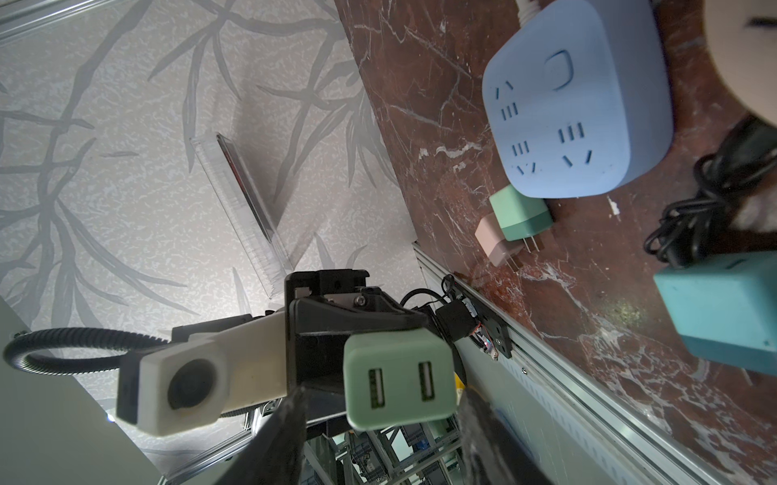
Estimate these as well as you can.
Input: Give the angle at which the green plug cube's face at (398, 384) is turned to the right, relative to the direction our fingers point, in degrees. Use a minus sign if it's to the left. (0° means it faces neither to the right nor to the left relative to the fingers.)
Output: 3
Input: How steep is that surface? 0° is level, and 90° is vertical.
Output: 90 deg
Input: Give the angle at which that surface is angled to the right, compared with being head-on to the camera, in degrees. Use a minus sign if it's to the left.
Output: 8
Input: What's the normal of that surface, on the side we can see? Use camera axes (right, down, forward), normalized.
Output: (0.09, -0.12, -0.99)
